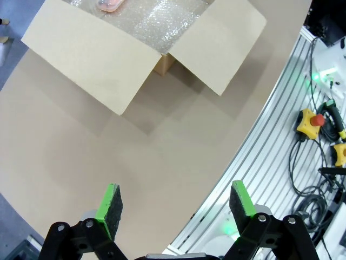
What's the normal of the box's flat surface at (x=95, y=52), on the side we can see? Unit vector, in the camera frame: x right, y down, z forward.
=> (-0.05, 0.09, -0.99)
